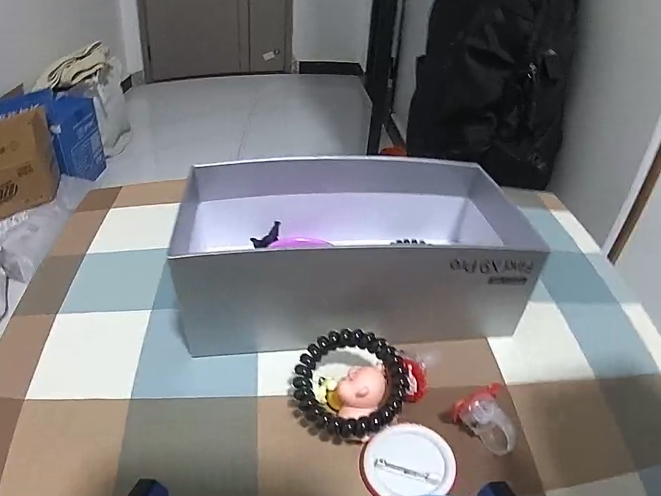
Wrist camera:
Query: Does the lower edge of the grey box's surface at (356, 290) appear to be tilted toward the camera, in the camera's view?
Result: No
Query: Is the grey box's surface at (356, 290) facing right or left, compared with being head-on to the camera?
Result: Right
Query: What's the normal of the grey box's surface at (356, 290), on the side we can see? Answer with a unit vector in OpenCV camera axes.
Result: (0.14, 0.57, -0.81)
